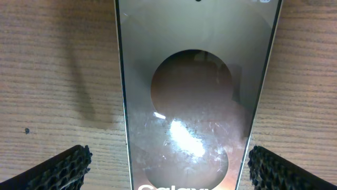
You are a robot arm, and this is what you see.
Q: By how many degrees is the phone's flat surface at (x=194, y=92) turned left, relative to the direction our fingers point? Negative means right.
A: -1
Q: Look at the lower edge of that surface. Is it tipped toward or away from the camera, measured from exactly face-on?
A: Away.
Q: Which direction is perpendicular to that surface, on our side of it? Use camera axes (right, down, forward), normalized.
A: [0.00, 0.36, -0.93]
